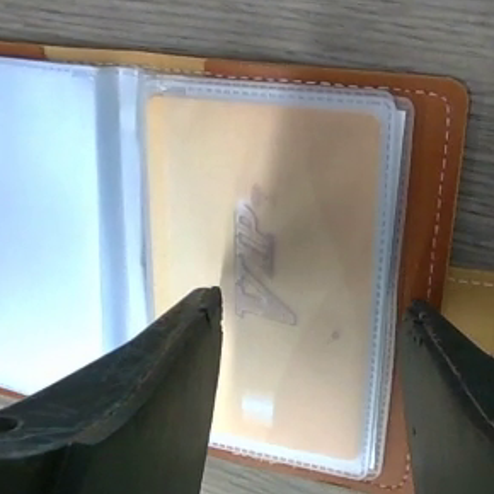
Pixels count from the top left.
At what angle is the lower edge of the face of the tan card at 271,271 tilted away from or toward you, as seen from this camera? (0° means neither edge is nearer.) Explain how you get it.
Normal (right, down, forward): (-0.40, 0.29, -0.87)
Result: 20 deg away
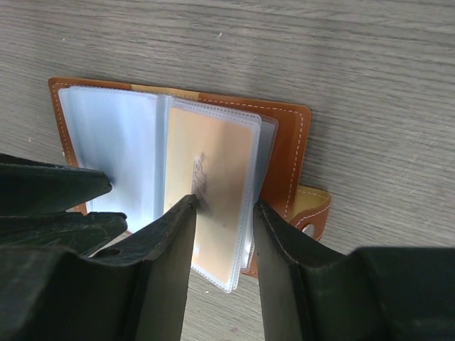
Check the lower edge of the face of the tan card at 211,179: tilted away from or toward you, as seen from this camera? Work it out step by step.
Normal (right, down, forward): (-0.54, 0.22, -0.81)
Result: away
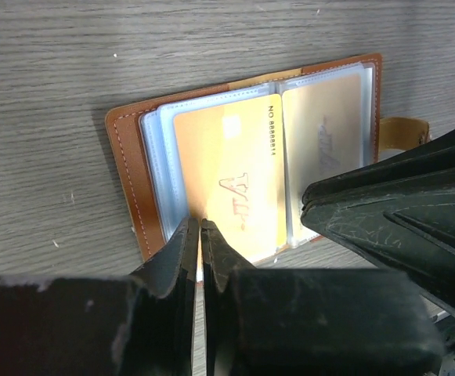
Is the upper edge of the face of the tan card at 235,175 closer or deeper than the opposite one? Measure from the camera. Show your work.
Normal (right, down, forward): (0.43, 0.29, -0.85)
Result: closer
